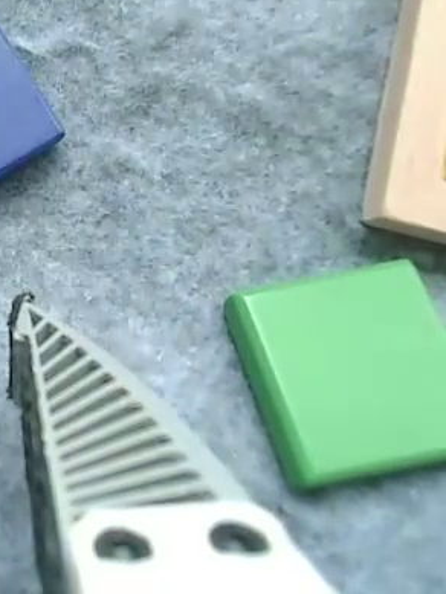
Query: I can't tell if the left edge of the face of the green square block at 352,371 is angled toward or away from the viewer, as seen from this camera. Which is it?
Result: toward
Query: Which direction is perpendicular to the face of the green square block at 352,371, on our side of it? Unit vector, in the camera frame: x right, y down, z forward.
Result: x=0.25, y=-0.07, z=-0.97
